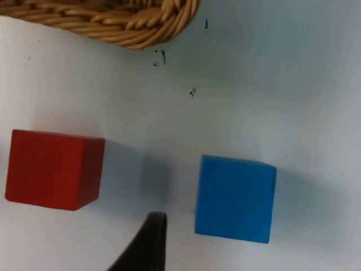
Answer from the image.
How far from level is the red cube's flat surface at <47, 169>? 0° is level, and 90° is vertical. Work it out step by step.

Normal (right, down, forward): [-0.07, -0.04, -1.00]
Up: [-0.06, -0.02, -1.00]
Result: 1 degree

